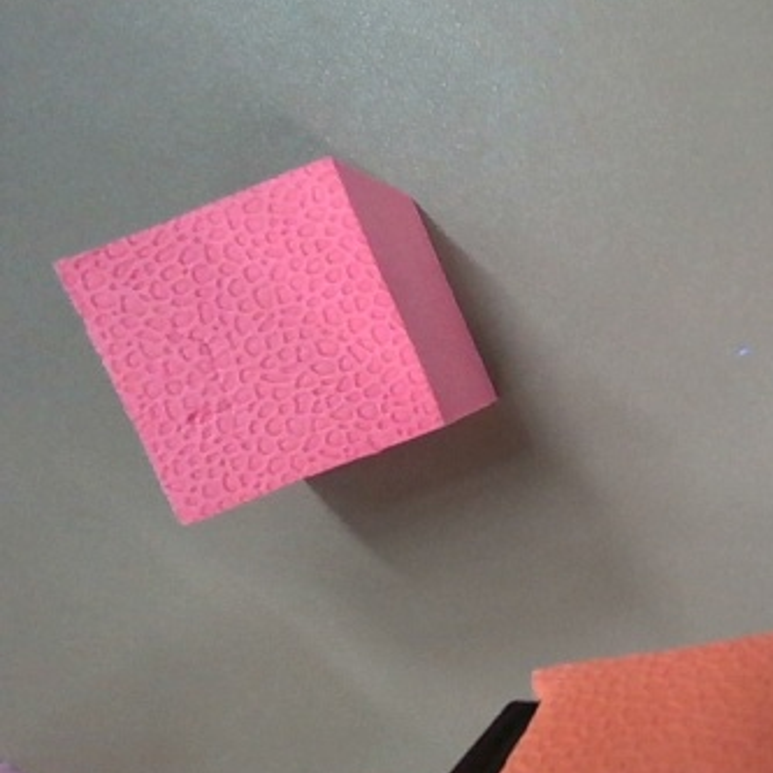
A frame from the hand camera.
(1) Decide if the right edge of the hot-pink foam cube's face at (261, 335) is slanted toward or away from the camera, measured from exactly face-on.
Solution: toward the camera
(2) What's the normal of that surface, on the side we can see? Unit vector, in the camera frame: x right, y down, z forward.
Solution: x=-0.29, y=0.05, z=-0.96
